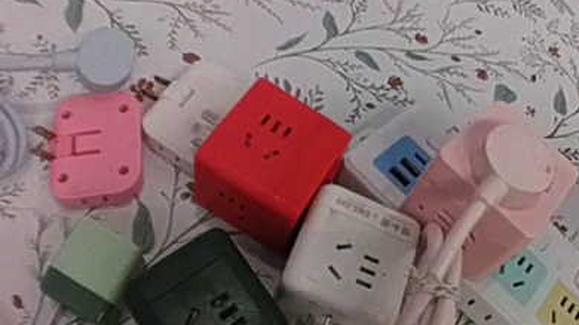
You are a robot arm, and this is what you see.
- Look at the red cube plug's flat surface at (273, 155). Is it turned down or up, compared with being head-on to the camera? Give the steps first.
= Normal (right, down, forward): (0.13, -0.45, -0.88)
Result: up
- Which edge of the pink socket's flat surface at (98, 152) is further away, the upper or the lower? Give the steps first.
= Normal (right, down, forward): (0.13, -0.45, -0.89)
Result: upper
